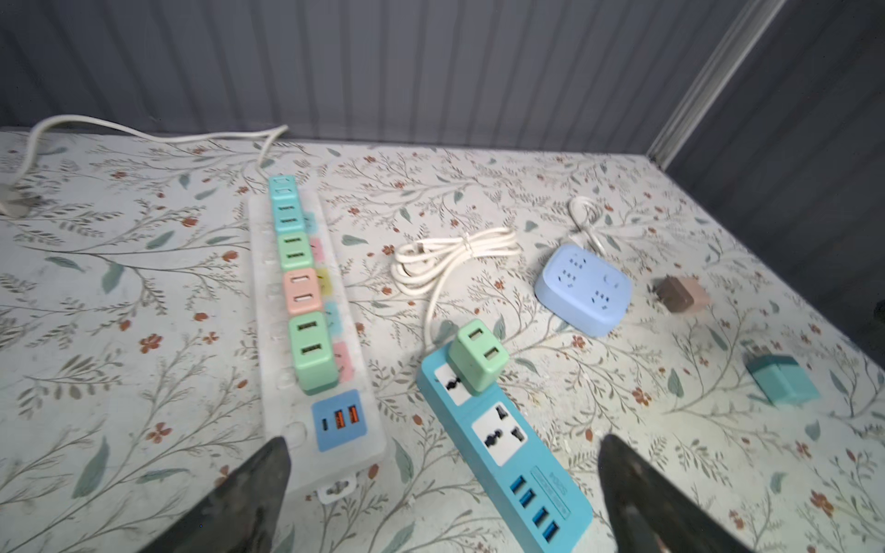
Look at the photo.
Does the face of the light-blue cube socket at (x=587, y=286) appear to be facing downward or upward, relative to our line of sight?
Up
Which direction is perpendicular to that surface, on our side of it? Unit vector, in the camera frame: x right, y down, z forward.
(0.16, -0.65, -0.74)
